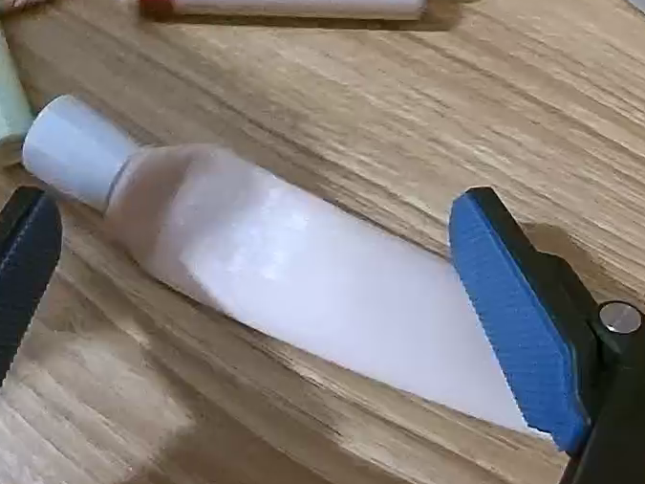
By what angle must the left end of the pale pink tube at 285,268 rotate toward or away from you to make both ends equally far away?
turn it toward me by 3°
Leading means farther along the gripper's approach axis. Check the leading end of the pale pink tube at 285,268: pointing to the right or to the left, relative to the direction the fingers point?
to the left
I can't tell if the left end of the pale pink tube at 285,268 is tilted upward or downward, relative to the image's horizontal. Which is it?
upward
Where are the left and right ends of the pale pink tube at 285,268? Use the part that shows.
36,119 and 547,389
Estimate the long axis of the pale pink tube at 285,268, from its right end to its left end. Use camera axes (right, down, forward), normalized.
(-0.88, -0.47, 0.01)
